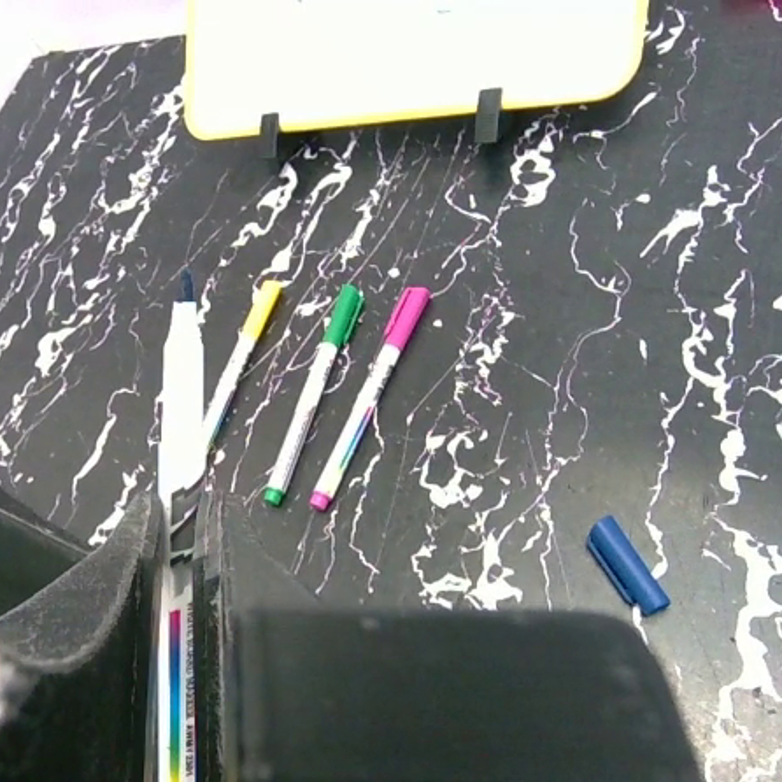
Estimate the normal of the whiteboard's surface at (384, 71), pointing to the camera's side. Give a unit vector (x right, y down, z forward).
[-0.29, 0.01, -0.96]

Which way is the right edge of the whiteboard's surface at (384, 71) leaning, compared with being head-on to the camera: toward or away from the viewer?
Toward

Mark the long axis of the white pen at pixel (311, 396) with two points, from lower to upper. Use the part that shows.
(269, 503) and (354, 286)

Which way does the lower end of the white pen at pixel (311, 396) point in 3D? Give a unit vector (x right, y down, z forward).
[-0.30, 0.86, -0.41]

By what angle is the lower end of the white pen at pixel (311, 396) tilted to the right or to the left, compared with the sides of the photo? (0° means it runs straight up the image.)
21 degrees left

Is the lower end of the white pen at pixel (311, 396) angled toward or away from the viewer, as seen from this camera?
Toward

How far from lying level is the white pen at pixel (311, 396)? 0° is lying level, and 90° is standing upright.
0 degrees

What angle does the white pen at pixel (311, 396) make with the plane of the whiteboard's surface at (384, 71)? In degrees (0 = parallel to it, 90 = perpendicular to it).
29 degrees

